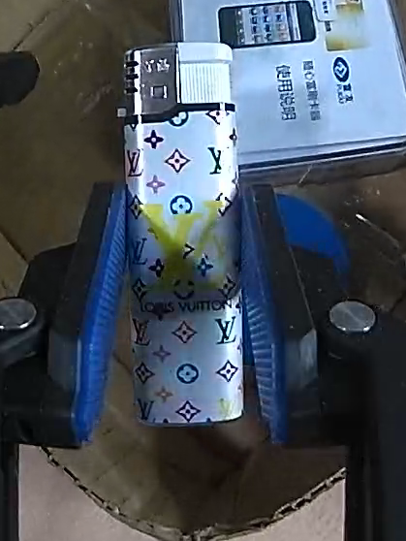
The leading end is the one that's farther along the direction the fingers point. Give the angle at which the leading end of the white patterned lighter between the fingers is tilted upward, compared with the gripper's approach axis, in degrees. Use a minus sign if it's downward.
64

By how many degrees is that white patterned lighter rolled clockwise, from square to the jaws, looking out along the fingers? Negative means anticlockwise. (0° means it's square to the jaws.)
0

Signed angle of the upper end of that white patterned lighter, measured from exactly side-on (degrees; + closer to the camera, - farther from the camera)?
8

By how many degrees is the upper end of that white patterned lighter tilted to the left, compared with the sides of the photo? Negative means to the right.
0

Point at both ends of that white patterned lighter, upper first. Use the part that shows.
(182, 44) and (183, 426)

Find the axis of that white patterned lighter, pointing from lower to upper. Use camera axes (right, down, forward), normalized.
(0.00, -0.98, -0.18)

